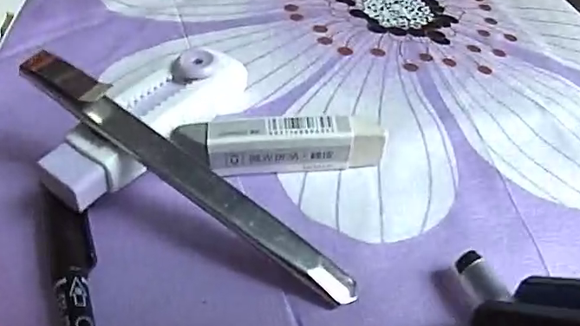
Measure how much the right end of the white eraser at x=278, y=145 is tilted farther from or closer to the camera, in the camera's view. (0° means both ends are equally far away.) 4 degrees farther
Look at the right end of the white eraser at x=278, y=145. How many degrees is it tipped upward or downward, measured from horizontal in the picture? 0 degrees
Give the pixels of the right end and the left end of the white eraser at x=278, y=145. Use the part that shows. x=385, y=147 and x=171, y=148
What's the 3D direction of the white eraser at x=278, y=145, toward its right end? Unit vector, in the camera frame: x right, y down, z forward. x=1.00, y=0.00, z=0.09
